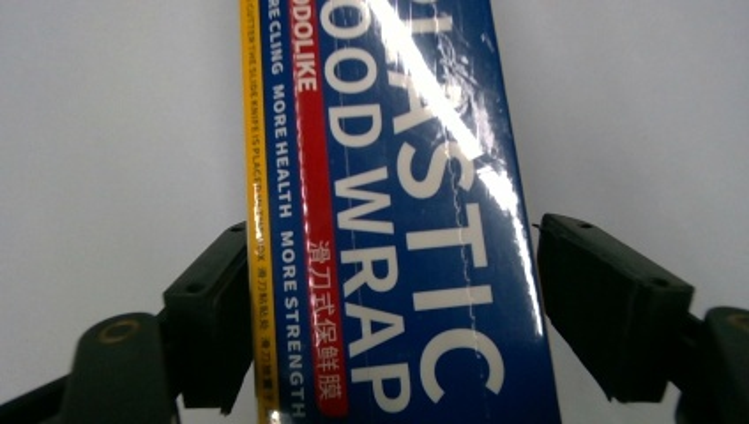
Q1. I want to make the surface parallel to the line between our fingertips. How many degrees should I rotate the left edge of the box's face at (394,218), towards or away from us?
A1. turn it 2° towards us

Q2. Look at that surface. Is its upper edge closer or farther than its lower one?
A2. farther

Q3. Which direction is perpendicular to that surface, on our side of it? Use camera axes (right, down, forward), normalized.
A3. (-0.02, -0.16, -0.99)

